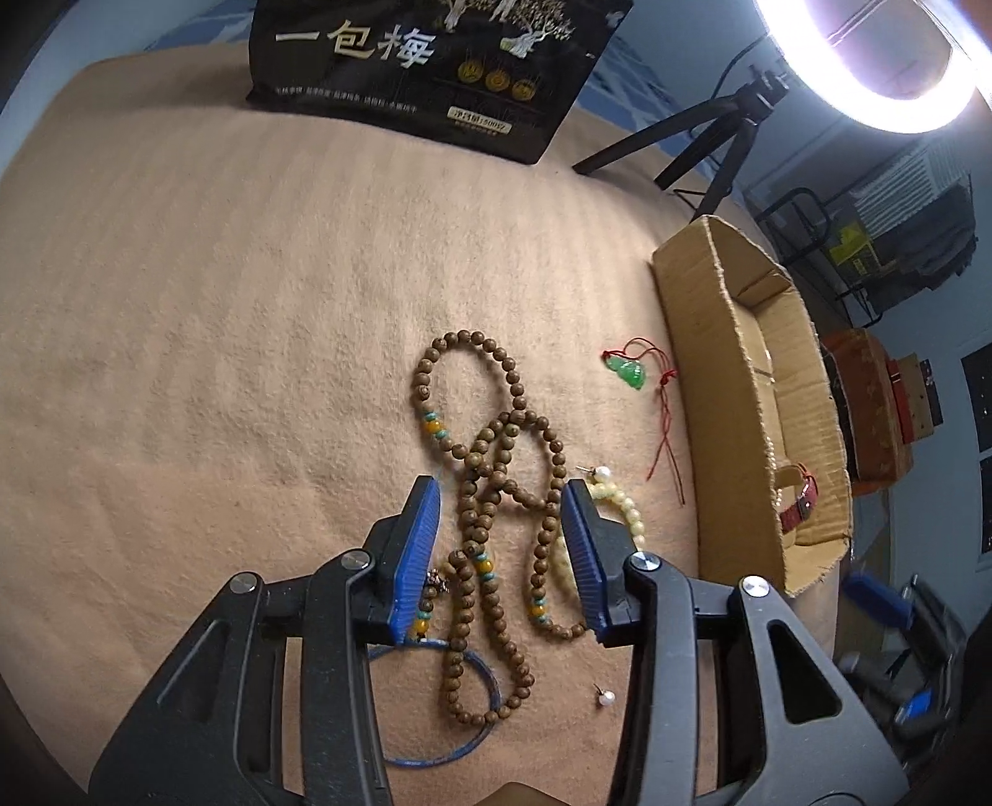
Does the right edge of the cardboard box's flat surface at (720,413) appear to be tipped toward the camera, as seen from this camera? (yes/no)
Yes.

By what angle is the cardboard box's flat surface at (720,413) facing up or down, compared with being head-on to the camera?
Up by 1°.

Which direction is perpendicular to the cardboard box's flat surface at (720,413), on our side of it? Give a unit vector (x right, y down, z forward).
(-0.98, -0.04, -0.21)

